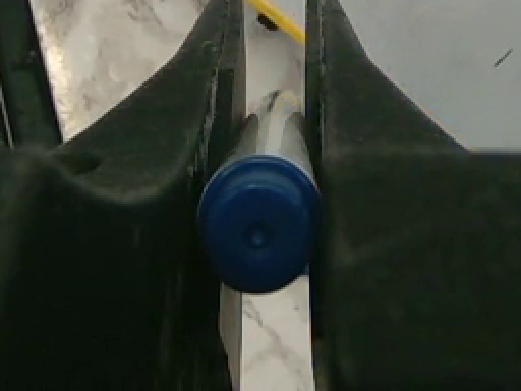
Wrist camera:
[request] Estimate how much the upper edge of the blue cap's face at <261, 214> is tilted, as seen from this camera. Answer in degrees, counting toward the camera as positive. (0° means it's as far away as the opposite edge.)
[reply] 35
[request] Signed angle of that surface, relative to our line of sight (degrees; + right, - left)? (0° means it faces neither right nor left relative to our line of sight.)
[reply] -10
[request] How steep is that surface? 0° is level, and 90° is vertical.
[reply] 41 degrees
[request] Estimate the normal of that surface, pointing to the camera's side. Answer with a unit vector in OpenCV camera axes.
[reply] x=-0.14, y=0.55, z=-0.82
